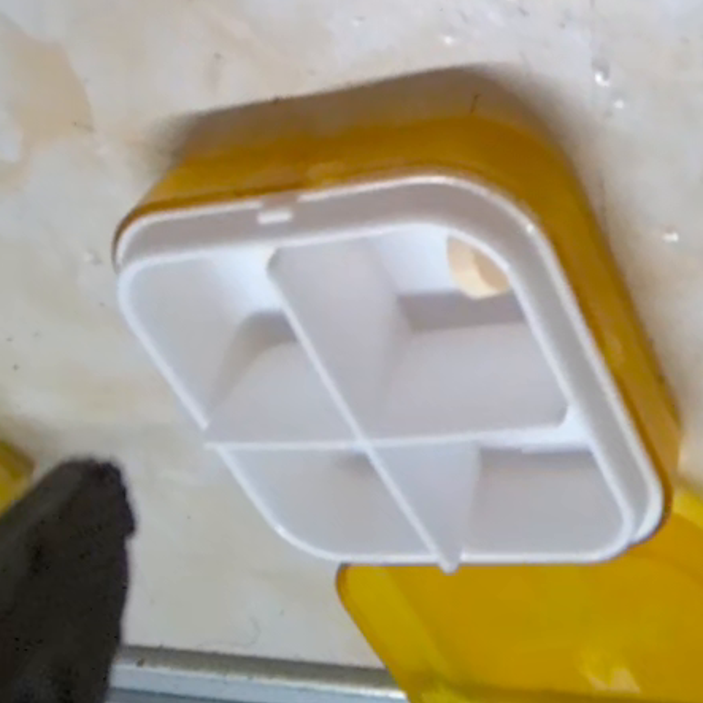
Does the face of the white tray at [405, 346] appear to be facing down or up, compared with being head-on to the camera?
Down
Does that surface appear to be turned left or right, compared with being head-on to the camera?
Left
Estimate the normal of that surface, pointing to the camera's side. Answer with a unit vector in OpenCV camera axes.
x=-0.38, y=0.74, z=-0.55
